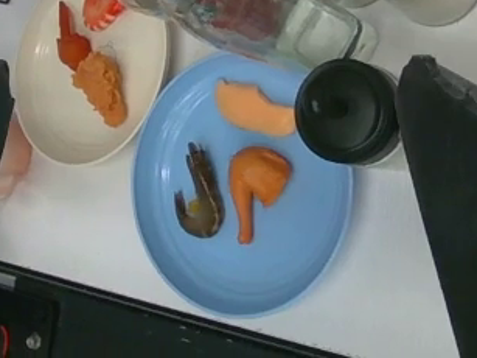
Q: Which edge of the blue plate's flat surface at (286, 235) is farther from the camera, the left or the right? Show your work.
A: Normal (right, down, forward): x=-0.53, y=-0.02, z=-0.85
Result: The left edge.
